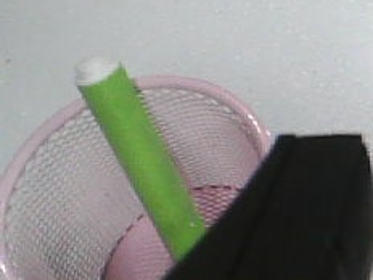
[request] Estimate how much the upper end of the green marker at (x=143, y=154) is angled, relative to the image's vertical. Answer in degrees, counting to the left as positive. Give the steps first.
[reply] Ends: upper (x=91, y=58); lower (x=194, y=250)
Result: 28
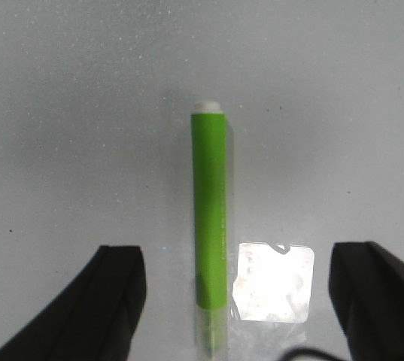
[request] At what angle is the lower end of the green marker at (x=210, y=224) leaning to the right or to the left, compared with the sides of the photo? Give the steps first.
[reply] Ends: lower (x=212, y=360); upper (x=208, y=101)
Result: right by 1 degree
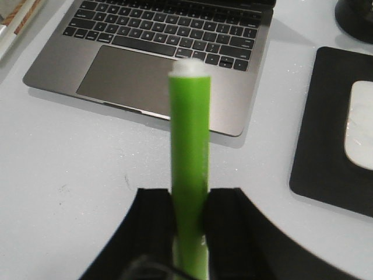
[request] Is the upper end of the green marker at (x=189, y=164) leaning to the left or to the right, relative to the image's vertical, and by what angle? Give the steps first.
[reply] Ends: upper (x=188, y=59); lower (x=191, y=279)
Result: left by 1 degree
